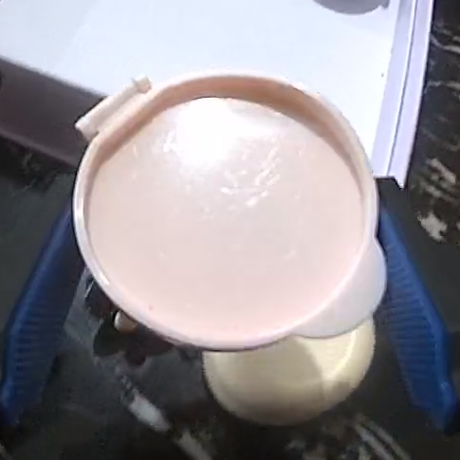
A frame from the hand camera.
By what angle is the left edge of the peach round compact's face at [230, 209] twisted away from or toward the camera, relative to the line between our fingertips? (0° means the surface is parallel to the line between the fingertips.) 0 degrees
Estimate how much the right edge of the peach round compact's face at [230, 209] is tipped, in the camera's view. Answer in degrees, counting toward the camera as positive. -1
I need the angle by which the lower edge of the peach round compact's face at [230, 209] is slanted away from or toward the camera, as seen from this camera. 21 degrees toward
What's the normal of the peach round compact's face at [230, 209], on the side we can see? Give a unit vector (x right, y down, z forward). x=0.01, y=-0.32, z=-0.95
